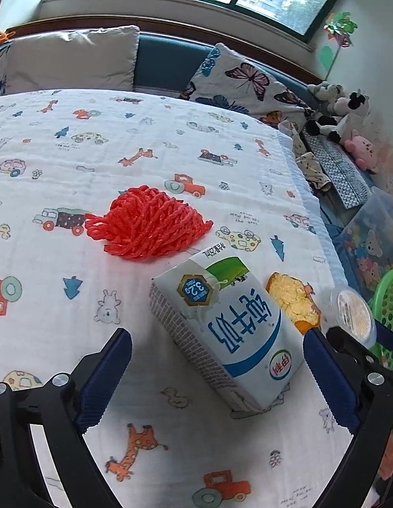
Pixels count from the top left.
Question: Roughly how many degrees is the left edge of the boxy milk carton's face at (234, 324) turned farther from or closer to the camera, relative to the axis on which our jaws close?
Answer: Closer by 21°

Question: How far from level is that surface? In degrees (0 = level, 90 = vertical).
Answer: 1°

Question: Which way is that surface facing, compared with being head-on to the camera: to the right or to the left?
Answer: Right

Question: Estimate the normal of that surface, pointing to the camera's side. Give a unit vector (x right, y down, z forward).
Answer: [0.30, -0.51, -0.80]

